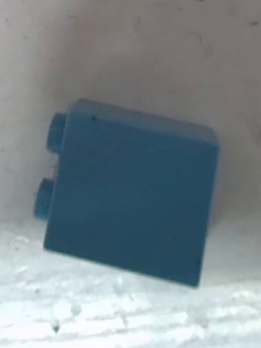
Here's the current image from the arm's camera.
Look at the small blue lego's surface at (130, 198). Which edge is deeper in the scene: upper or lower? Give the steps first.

Normal (right, down, forward): [-0.06, 0.30, -0.95]
Result: lower

